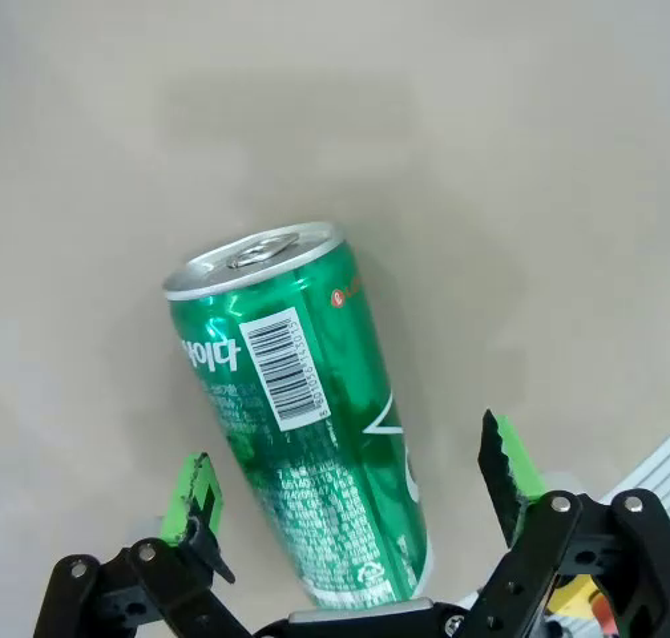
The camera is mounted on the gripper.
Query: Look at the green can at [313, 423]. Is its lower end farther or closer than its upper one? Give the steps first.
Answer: Ends: lower [388, 606]; upper [242, 238]
Axis, upper to lower (right, down, forward): x=0.30, y=0.90, z=0.33
Result: farther
